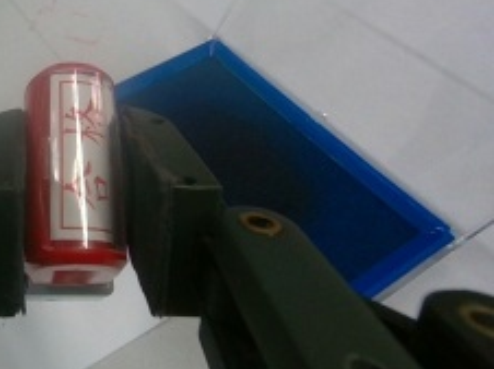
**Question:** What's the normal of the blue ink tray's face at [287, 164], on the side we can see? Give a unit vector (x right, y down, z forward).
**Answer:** x=0.26, y=-0.51, z=-0.82

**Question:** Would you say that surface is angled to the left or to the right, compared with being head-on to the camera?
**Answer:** Right

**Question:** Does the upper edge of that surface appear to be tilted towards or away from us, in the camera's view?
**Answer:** Away

